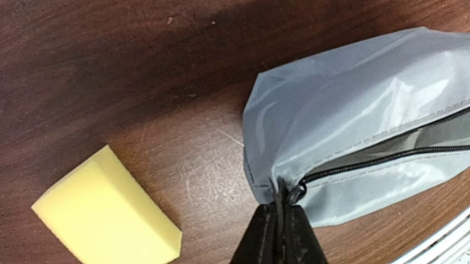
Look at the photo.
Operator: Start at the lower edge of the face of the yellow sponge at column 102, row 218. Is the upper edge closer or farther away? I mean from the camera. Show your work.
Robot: Normal (right, down, forward): (0.11, 0.23, -0.97)
Result: Closer
